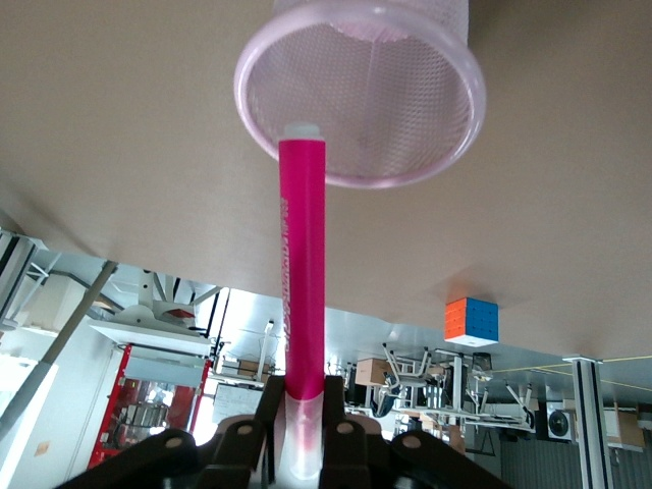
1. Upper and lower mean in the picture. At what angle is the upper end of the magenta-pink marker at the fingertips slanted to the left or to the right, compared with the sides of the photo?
1° left
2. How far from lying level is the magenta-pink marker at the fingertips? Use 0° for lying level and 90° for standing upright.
52°
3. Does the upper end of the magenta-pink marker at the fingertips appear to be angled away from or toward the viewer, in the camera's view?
toward
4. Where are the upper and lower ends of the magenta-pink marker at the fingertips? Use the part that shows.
(x=301, y=123) and (x=306, y=478)
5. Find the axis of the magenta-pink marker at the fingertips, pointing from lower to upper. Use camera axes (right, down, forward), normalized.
[0.00, -0.97, -0.25]
